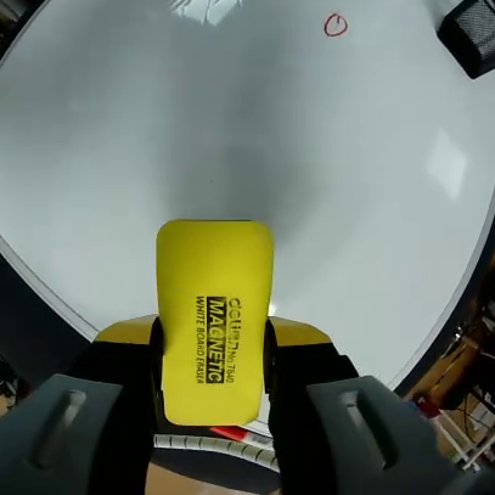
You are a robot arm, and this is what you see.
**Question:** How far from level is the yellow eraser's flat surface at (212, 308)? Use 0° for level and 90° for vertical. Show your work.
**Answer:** Normal (right, down, forward): (0.14, 0.02, -0.99)
Up: (0.05, 0.18, -0.98)
Result: 11 degrees.

